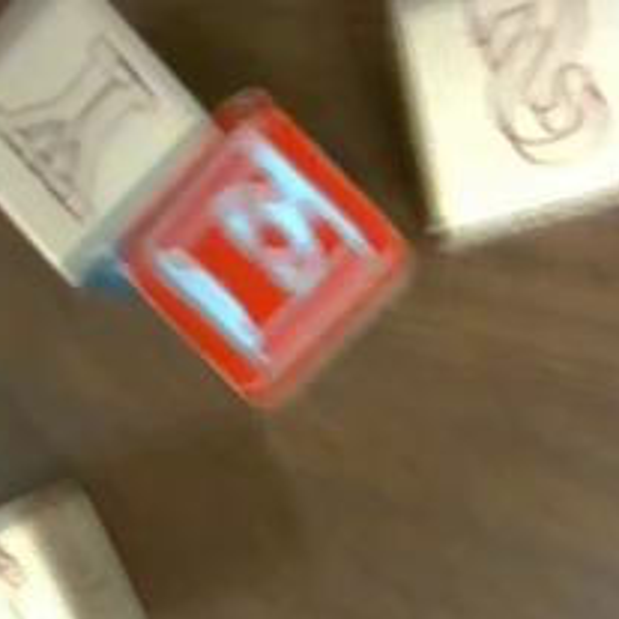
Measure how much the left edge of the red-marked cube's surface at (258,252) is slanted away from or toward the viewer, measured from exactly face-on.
Away from the viewer by 8 degrees.
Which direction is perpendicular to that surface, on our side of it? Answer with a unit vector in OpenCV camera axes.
[-0.08, -0.02, -1.00]
